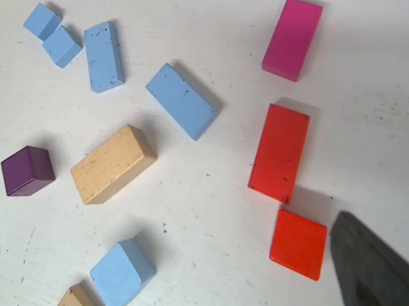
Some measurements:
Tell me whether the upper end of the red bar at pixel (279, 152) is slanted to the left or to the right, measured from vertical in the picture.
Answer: To the right
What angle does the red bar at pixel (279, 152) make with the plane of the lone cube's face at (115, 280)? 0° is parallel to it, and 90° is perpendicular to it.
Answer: 9 degrees
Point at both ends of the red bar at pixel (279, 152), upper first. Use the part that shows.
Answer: (291, 109) and (268, 196)
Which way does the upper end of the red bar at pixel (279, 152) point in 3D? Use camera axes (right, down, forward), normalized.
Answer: [0.35, -0.93, 0.05]
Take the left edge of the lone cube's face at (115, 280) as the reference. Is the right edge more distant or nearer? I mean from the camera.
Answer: Nearer
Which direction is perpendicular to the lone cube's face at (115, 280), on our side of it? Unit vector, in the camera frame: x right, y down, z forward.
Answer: [-0.16, 0.05, -0.99]
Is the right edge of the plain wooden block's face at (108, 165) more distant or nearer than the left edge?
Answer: Nearer
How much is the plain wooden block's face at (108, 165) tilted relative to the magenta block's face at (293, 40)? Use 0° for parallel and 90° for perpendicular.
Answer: 2 degrees
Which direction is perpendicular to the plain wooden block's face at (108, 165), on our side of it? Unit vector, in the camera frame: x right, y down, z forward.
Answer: [-0.18, -0.10, -0.98]
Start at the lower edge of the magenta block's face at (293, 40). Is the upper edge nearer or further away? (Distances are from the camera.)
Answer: Further away
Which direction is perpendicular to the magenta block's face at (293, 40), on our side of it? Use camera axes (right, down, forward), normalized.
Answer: [-0.15, -0.09, -0.98]
